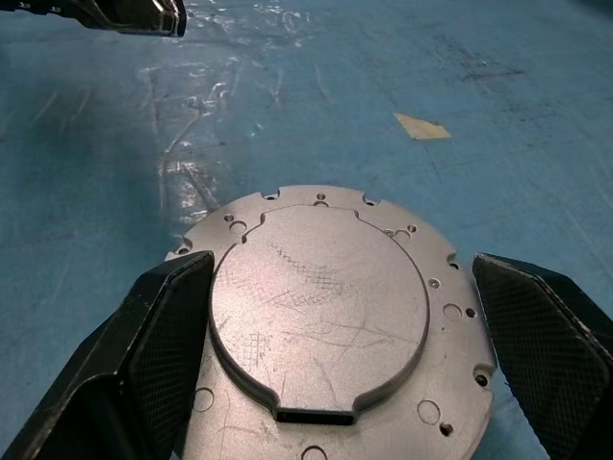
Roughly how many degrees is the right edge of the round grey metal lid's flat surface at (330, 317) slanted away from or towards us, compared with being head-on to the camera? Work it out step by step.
Normal (right, down, forward): (0.02, -0.68, -0.73)
Result: away by 5°
